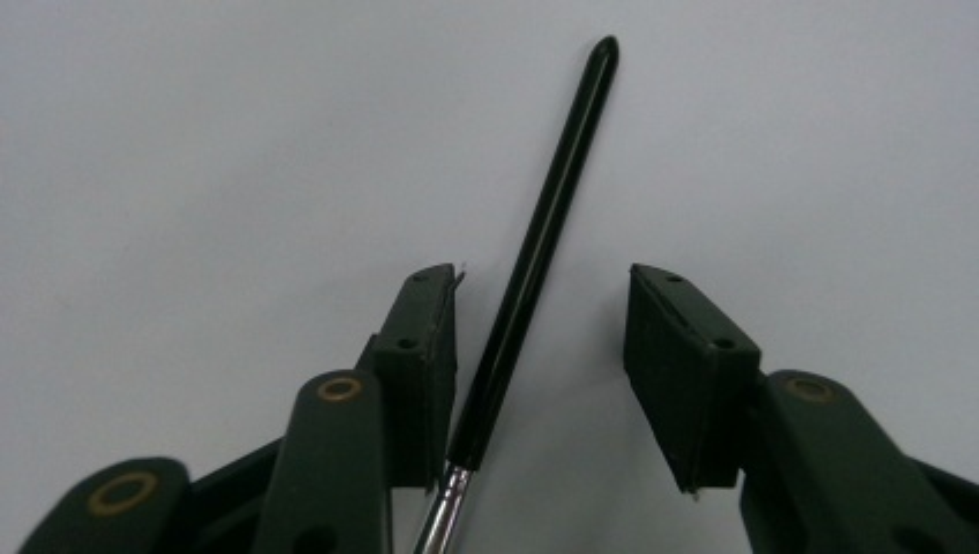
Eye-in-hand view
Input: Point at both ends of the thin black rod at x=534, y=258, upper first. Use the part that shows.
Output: x=612, y=37 and x=461, y=467
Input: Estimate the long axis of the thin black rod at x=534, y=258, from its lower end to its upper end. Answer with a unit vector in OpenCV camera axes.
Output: (0.34, -0.93, 0.13)
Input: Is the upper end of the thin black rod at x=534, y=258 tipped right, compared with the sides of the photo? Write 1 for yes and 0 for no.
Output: 1
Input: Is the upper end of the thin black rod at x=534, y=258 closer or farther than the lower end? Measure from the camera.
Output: Farther
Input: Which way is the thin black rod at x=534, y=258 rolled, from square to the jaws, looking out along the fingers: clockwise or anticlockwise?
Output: Clockwise
